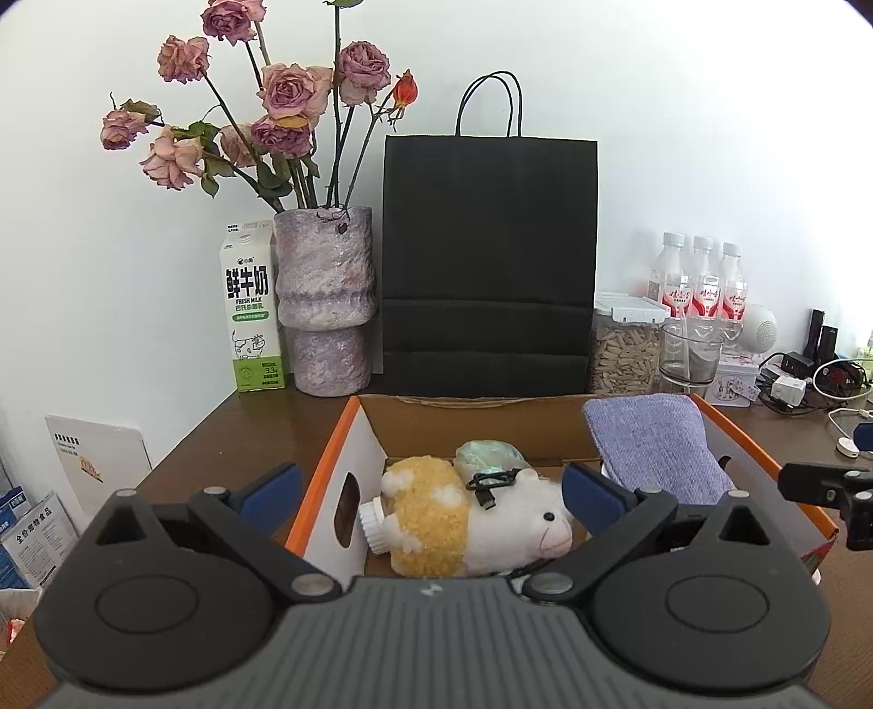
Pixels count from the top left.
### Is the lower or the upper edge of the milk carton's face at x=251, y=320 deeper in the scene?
lower

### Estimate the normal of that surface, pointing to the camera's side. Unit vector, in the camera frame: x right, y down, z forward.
x=0.21, y=0.29, z=-0.93

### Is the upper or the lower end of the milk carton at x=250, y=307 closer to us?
upper

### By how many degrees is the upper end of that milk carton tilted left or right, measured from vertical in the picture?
6° left

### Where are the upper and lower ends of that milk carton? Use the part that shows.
x=243, y=223 and x=262, y=390

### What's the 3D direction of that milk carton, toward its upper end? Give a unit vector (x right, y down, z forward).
x=-0.02, y=-0.95, z=-0.30

